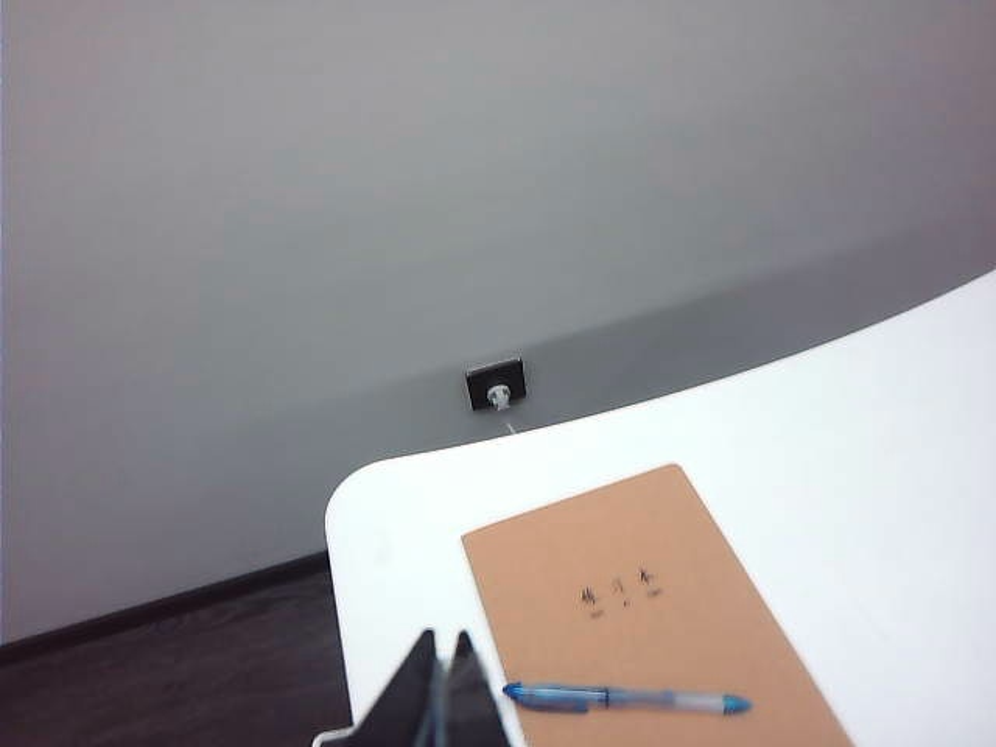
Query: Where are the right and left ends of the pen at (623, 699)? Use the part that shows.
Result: (750, 702) and (503, 695)
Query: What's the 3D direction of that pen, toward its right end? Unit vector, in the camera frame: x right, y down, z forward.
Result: (1.00, -0.01, -0.09)
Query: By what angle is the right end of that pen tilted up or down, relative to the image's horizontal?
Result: 2 deg down
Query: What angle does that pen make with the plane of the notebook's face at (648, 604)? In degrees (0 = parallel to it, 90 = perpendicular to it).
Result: 3 deg
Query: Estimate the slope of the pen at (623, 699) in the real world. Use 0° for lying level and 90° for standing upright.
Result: 3 deg
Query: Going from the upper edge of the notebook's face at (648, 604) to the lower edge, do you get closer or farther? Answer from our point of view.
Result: closer
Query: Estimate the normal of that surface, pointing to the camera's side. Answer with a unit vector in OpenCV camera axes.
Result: (-0.12, -0.68, -0.73)
